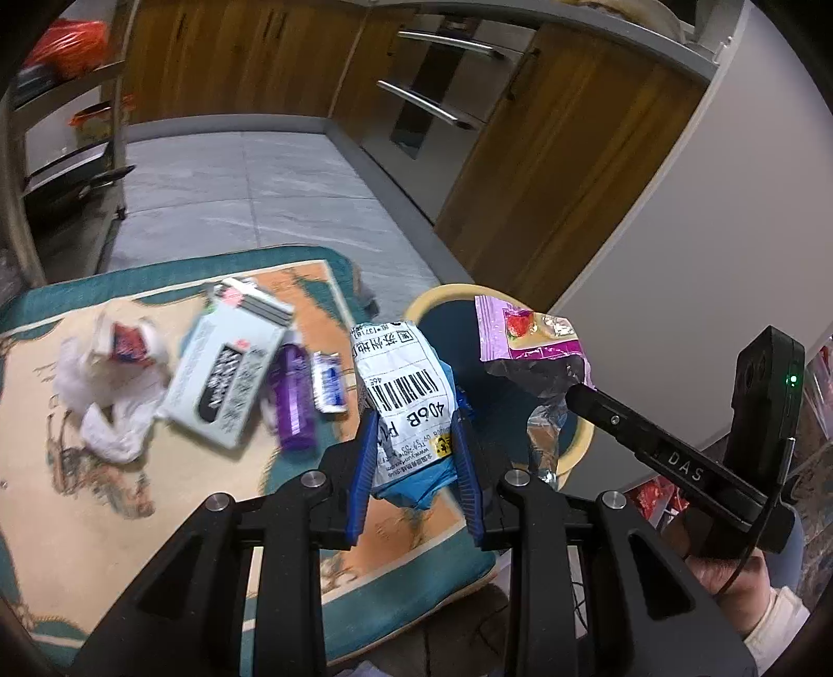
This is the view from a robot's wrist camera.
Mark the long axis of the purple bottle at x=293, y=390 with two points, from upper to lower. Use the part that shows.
x=289, y=329 and x=299, y=449
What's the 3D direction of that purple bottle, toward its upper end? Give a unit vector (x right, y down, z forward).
x=-0.25, y=-0.81, z=0.53
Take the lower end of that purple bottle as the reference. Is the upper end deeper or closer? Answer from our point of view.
Deeper
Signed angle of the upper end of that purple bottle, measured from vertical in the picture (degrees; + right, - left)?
-4
